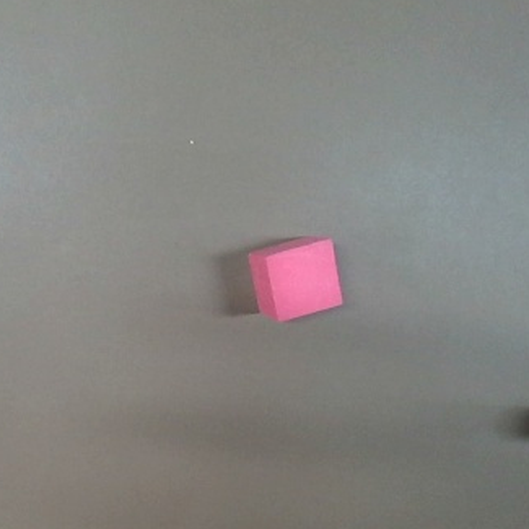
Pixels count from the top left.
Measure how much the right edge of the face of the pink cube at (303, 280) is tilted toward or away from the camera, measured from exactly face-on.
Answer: away by 19°
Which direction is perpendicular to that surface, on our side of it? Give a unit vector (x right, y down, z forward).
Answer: x=0.26, y=0.06, z=-0.96
